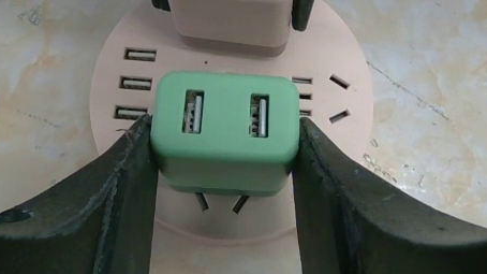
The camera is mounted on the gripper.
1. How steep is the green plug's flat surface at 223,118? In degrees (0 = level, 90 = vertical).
3°.
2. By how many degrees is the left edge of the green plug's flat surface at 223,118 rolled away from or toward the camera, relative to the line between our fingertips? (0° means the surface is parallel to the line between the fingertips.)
Toward by 1°.
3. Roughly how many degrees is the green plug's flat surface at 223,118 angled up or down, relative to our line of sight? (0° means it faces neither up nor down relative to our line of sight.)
Up by 18°.
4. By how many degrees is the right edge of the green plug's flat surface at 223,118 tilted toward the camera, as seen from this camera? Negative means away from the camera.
-1
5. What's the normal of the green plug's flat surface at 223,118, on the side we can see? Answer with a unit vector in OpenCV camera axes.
(0.05, -0.27, -0.96)
